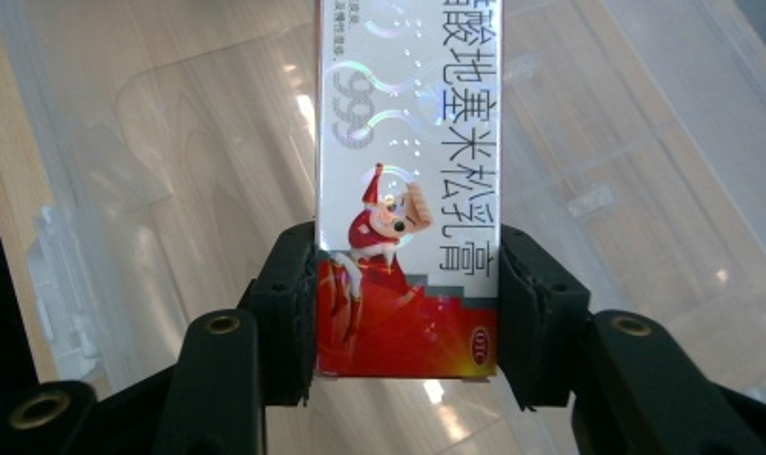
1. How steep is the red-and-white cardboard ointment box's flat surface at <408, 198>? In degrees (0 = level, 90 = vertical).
15 degrees
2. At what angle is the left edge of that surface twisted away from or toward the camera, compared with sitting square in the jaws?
1 degree away
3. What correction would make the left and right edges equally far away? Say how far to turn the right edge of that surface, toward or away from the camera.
turn it 5 degrees toward the camera
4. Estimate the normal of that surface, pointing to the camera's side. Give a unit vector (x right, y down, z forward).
(0.03, -0.02, -1.00)
